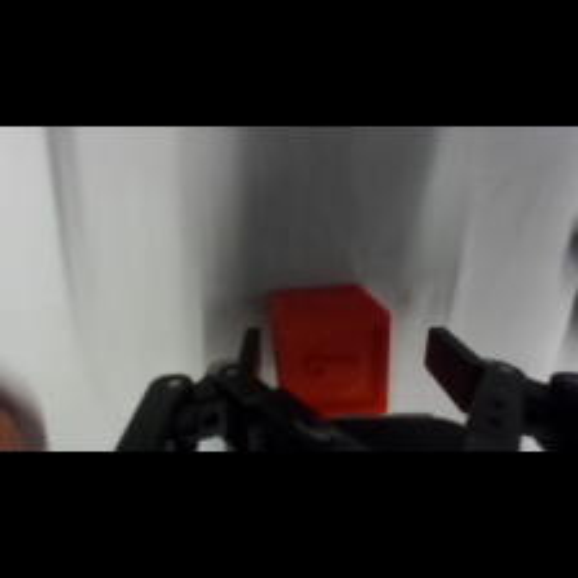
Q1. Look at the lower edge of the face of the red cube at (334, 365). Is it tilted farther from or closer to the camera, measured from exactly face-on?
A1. Farther from the camera.

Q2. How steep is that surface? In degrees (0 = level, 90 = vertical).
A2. 2 deg.

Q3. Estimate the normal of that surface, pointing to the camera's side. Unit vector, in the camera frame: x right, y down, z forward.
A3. x=0.04, y=0.26, z=-0.96

